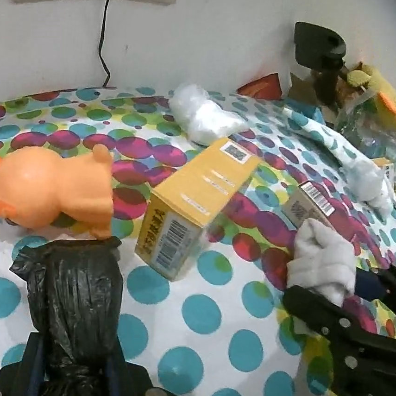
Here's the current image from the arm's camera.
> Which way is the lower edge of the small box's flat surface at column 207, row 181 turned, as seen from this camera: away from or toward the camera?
toward the camera
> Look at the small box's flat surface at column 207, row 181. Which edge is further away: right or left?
the right edge
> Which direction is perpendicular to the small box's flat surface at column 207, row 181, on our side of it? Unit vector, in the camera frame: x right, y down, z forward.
[0.34, -0.68, -0.65]
